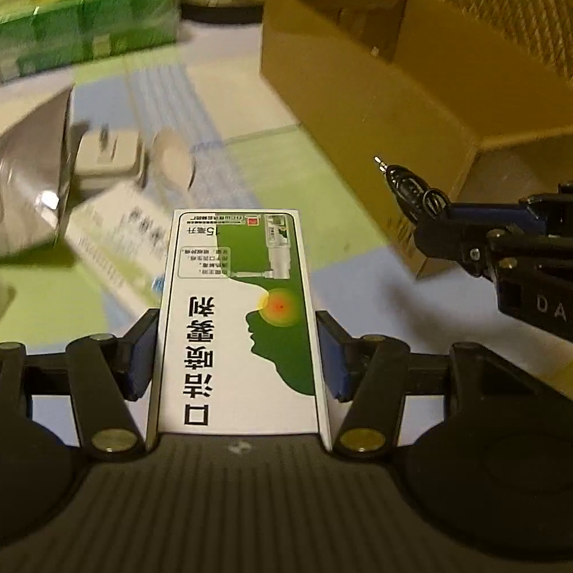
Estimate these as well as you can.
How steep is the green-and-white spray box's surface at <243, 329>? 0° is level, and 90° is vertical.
5°
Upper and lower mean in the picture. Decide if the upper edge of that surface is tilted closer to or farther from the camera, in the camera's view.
Farther from the camera
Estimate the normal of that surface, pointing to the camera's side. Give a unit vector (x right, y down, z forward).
[0.09, -0.62, -0.78]
